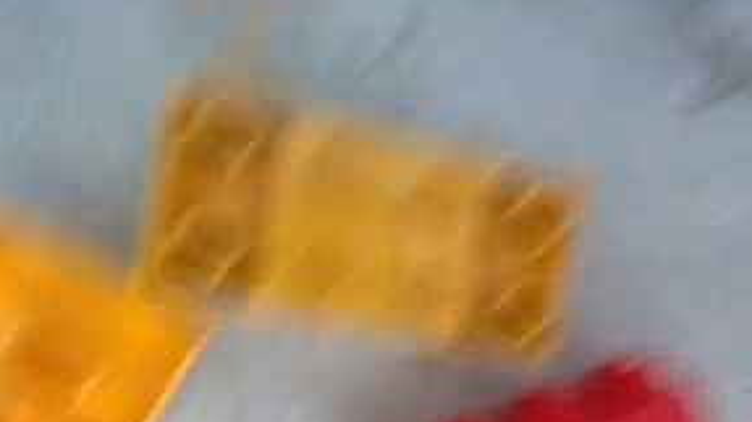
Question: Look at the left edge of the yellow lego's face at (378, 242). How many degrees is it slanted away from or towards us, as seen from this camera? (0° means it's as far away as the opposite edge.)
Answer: Towards by 6 deg.

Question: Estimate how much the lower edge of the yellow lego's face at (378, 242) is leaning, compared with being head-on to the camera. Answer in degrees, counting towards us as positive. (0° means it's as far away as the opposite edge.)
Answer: 0

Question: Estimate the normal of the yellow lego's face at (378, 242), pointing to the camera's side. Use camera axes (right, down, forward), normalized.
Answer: (0.10, -0.02, -1.00)

